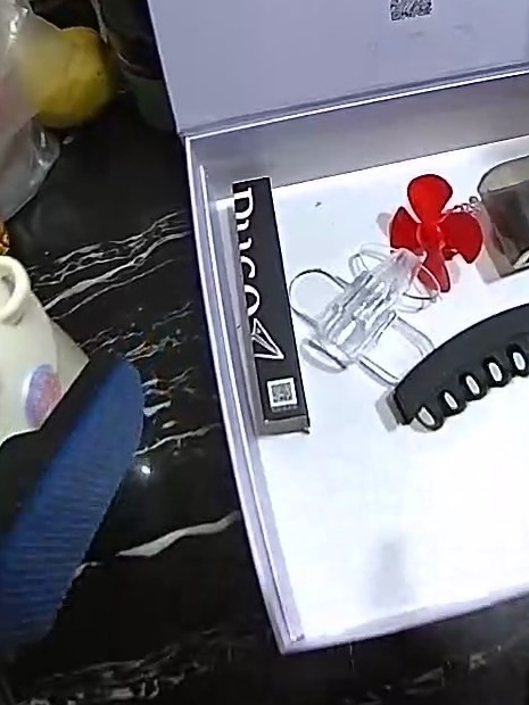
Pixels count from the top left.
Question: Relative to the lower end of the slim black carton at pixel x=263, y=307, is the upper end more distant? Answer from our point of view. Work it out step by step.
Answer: Ends: upper x=247, y=178; lower x=282, y=435
Axis, lower to upper (right, down, forward): [-0.12, -0.94, 0.33]
Result: yes

